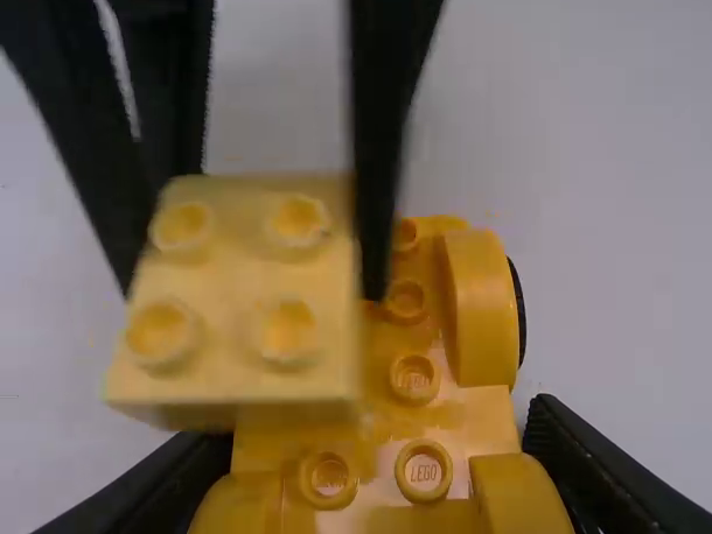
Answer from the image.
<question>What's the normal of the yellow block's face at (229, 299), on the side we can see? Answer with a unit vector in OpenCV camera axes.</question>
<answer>(-0.08, -0.44, -0.90)</answer>
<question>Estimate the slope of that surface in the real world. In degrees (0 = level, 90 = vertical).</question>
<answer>6 degrees.</answer>
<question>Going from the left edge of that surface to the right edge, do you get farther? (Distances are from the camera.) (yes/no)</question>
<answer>No.</answer>
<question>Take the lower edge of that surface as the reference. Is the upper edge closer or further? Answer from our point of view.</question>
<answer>Further.</answer>
